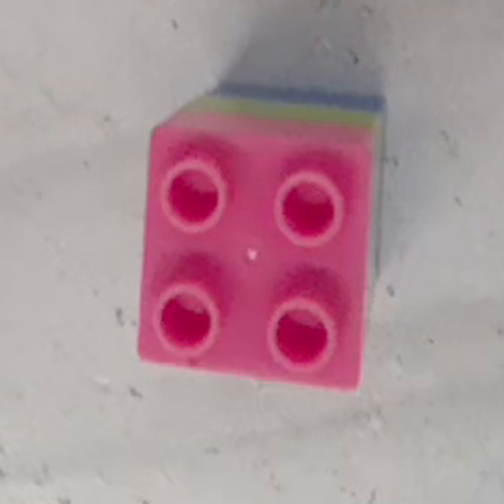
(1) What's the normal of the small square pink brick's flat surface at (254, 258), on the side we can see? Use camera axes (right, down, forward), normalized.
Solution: x=-0.14, y=0.26, z=-0.95
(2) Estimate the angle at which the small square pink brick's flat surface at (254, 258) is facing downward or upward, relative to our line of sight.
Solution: Downward by 16 deg.
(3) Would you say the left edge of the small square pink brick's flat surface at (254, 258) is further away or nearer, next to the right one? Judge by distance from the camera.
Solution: Further away.
